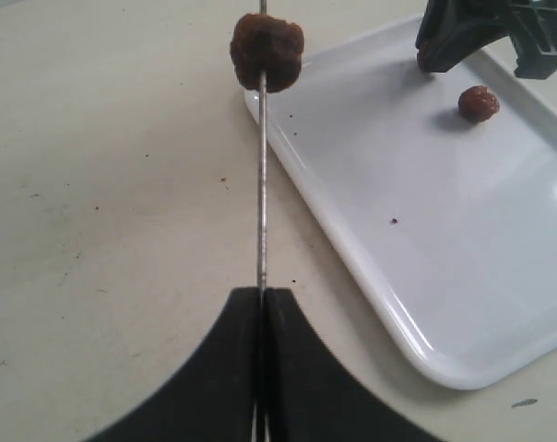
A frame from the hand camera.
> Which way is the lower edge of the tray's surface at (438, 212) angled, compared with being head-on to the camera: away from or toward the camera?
Toward the camera
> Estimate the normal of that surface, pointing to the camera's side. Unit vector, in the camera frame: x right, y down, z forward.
[0.00, -0.49, -0.87]
